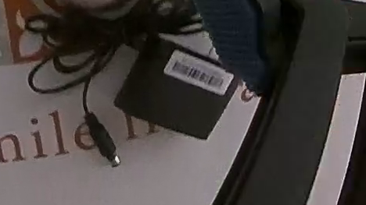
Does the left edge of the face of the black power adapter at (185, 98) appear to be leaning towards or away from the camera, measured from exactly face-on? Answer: towards
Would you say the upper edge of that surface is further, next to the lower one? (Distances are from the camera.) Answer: no
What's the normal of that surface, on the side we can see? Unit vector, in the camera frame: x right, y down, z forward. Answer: (0.40, 0.31, -0.86)
